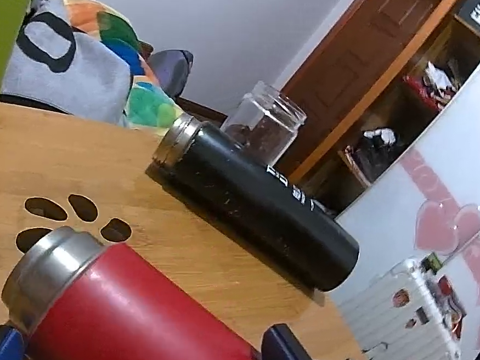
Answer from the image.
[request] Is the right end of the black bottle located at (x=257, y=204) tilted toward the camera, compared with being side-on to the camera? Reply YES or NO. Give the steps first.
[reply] Ends: right (x=346, y=277); left (x=163, y=137)
Axis, left to right (right, down, forward): (0.80, 0.58, 0.16)
Result: NO
